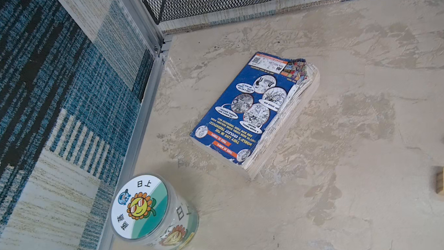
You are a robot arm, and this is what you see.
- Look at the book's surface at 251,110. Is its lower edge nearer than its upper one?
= Yes
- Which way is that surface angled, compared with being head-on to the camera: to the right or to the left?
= To the left
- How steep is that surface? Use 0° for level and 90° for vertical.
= 4°
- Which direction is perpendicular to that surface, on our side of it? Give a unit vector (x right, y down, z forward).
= (-0.35, -0.61, -0.71)
